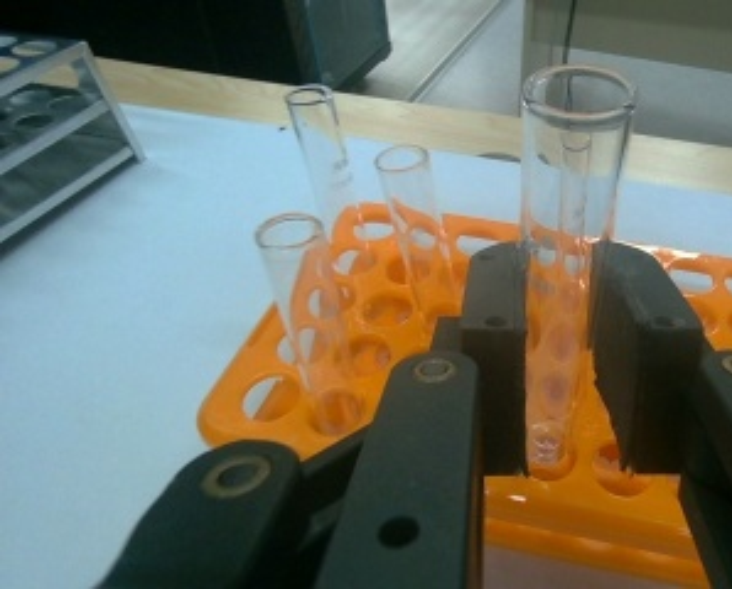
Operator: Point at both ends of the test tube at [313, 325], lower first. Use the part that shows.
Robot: [339, 435] and [288, 213]
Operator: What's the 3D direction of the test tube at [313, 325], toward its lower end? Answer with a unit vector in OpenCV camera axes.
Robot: x=0.10, y=0.76, z=0.64
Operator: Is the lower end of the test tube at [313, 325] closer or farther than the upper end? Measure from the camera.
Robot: Farther.
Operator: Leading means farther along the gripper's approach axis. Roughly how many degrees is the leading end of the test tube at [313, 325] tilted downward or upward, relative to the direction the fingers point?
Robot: 68° down.
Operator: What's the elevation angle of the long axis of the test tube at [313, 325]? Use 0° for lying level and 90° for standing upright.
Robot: 84°.
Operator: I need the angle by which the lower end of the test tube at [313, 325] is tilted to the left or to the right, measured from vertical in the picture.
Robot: 13° right.
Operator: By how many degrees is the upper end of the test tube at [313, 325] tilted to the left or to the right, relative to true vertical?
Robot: 5° right.
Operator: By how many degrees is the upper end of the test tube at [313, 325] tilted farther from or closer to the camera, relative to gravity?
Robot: 4° farther.
